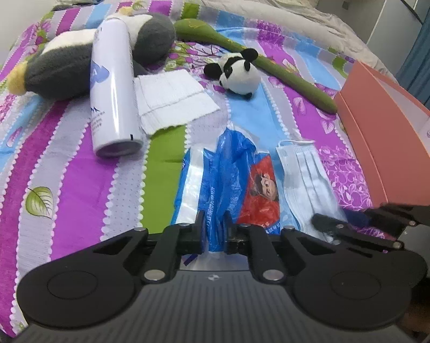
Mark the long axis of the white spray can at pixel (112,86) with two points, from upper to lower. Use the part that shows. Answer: (112,18) and (120,156)
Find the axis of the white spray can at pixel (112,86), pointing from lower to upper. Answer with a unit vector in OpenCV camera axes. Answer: x=-0.28, y=-0.95, z=0.11
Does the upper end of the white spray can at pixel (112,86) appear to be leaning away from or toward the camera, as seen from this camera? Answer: Away.
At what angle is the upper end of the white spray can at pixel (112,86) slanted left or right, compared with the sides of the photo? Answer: Left by 3 deg.
